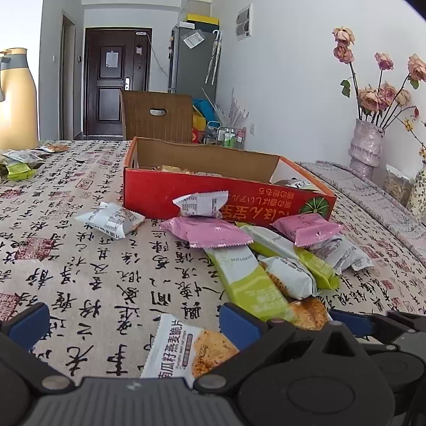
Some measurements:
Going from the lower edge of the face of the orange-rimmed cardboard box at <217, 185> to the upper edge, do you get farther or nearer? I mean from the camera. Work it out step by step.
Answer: Normal (right, down, forward): x=0.18, y=0.49, z=-0.85
Result: nearer
